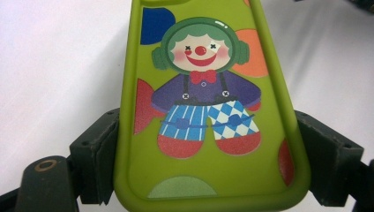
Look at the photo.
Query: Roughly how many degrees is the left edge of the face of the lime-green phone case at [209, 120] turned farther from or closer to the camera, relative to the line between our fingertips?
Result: Farther by 1°
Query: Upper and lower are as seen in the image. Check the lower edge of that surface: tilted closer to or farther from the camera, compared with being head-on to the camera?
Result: Closer
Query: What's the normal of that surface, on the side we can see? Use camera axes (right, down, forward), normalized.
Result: [-0.02, -0.41, -0.91]
